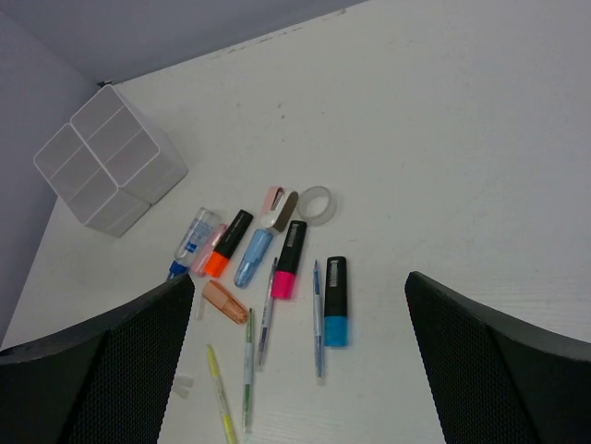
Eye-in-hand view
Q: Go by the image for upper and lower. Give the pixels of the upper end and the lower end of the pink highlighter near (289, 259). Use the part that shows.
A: (299, 220) and (279, 299)
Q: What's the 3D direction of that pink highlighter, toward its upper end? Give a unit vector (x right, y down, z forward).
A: x=0.24, y=-0.91, z=0.33
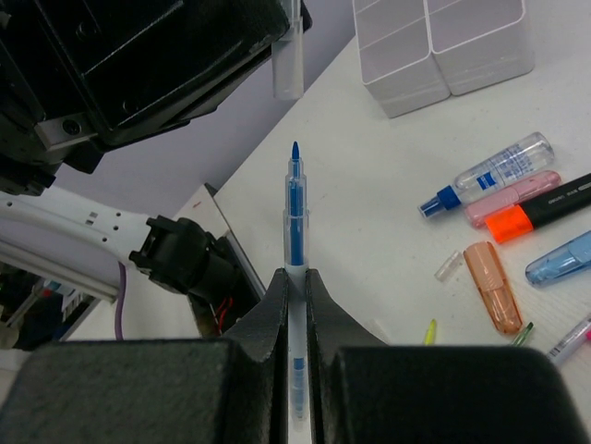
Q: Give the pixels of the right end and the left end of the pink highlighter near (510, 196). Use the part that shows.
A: (558, 173) and (466, 216)
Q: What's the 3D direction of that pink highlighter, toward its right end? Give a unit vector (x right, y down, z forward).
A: x=0.82, y=-0.45, z=-0.36
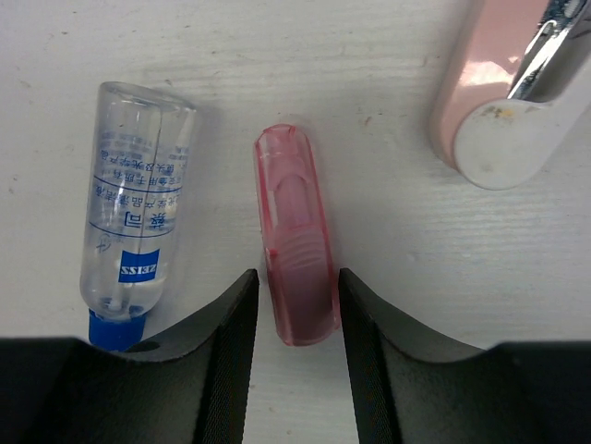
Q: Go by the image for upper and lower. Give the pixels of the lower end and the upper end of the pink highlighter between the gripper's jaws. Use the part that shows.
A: (312, 344) and (279, 124)
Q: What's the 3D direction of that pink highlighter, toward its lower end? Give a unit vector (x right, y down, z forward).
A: x=0.15, y=0.98, z=0.13
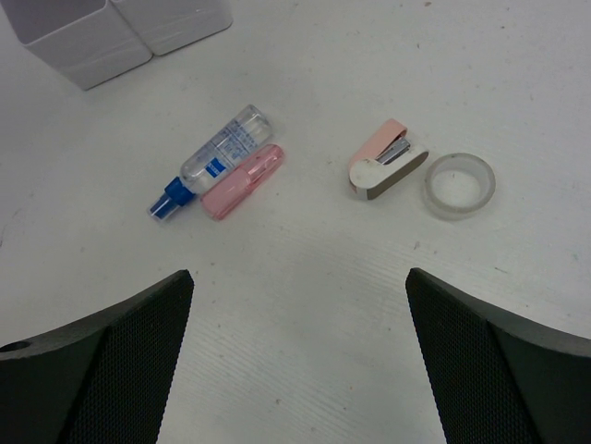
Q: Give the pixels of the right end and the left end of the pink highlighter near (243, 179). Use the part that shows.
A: (280, 147) and (206, 212)
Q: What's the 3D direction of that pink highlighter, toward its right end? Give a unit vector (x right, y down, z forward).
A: x=0.74, y=-0.67, z=0.10
